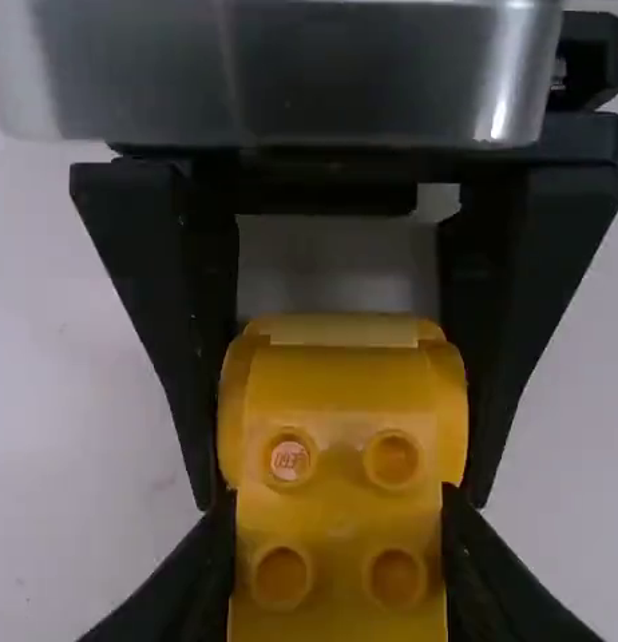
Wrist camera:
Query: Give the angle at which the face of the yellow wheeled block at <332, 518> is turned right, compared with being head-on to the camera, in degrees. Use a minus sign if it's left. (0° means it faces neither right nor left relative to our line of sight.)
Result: -1
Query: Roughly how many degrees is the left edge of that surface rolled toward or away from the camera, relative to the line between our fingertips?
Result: 1° away from the camera
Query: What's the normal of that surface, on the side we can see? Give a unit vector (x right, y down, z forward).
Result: x=-0.06, y=-0.35, z=-0.93
